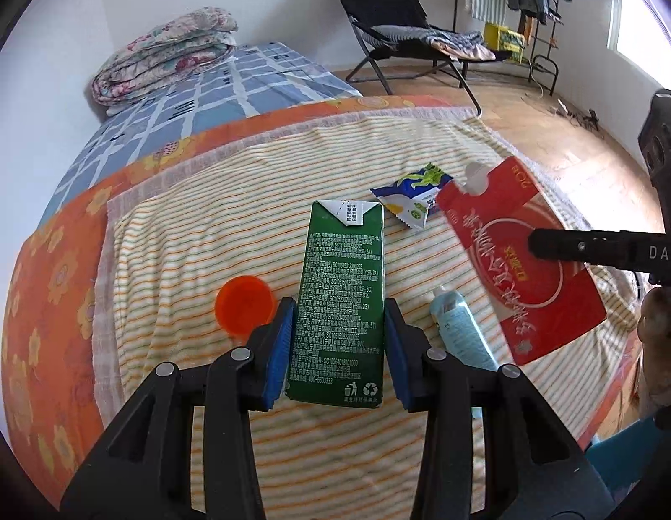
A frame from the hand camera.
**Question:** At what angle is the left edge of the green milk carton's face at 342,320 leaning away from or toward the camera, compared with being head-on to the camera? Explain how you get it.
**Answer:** Normal (right, down, forward): (-0.04, -0.45, -0.89)
Result: 1 degree away from the camera

